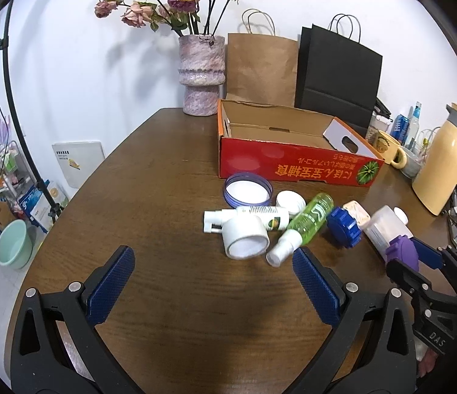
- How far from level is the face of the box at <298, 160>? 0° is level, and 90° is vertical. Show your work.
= Normal (right, down, forward): (0.04, 0.73, -0.69)
Up: (0.08, -0.73, -0.68)
Result: 87 deg
